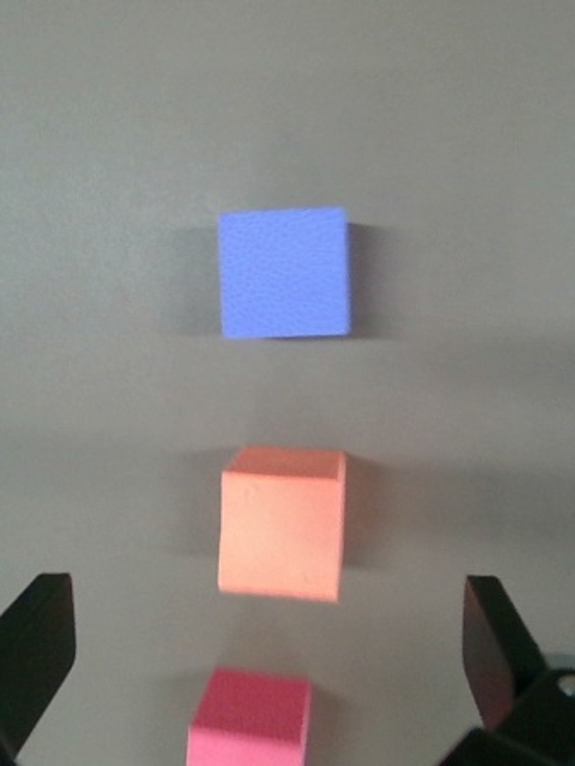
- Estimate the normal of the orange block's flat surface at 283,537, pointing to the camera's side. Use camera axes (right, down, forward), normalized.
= [-0.08, 0.10, -0.99]
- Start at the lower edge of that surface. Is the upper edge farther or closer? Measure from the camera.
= closer
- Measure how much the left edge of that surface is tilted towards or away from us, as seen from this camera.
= 5° away
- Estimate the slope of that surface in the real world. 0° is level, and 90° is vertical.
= 3°
